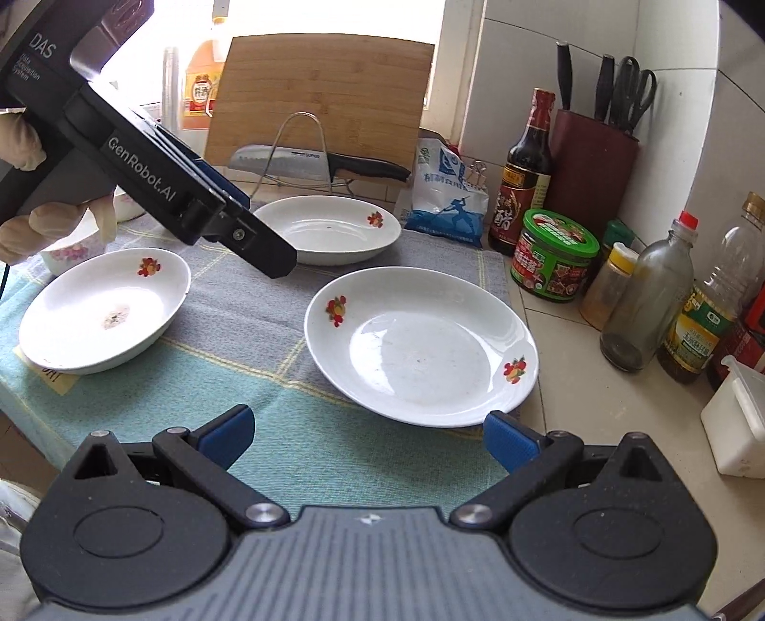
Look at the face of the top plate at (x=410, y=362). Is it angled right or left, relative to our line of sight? right
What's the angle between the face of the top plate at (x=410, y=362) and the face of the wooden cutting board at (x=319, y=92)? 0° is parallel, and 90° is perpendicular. 72°
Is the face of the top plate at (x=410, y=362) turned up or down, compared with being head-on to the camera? up
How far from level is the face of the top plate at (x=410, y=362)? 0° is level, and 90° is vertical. 1°
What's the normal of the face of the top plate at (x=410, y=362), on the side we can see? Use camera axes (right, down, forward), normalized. (0.12, -0.81, -0.57)
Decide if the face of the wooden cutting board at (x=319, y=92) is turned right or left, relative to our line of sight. left
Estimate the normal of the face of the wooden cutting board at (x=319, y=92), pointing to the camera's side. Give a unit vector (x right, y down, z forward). (-0.09, 0.27, -0.96)
